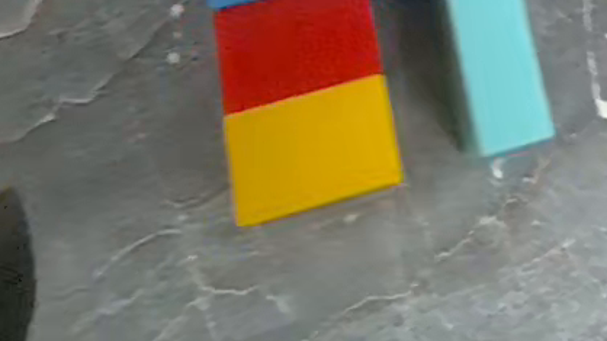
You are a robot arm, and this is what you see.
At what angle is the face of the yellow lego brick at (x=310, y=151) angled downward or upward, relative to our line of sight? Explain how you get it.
Normal (right, down, forward): x=-0.04, y=-0.01, z=-1.00
Result: 1° upward
